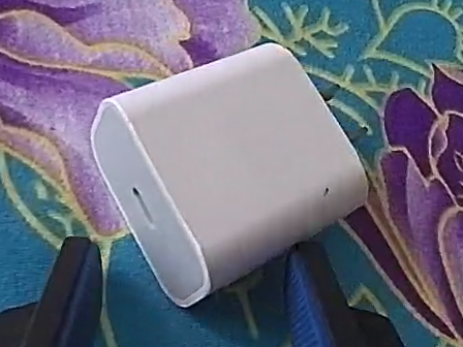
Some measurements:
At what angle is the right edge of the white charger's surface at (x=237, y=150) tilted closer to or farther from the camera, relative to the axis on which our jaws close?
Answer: 16° farther
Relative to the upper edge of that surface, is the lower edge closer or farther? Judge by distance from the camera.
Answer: closer
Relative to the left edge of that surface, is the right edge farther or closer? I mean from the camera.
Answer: farther
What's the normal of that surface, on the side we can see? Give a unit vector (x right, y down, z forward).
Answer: [0.35, -0.35, -0.87]
